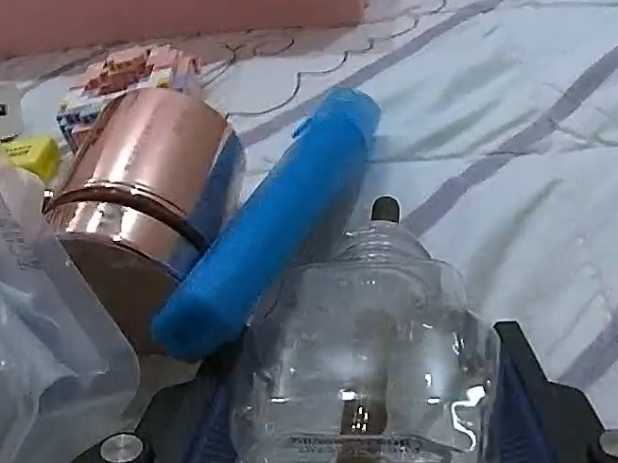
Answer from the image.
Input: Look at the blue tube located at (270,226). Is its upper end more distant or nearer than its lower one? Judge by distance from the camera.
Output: more distant
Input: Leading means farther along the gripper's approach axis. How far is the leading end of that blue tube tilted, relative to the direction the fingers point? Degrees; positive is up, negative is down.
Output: 21
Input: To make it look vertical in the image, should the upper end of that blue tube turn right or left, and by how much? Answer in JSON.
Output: {"turn": "left", "degrees": 39}
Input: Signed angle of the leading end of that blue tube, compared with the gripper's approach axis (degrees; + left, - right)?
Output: -22
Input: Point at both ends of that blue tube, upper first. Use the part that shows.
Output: (372,100) and (170,354)
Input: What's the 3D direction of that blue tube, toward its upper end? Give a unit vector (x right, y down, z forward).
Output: [0.43, -0.60, 0.68]
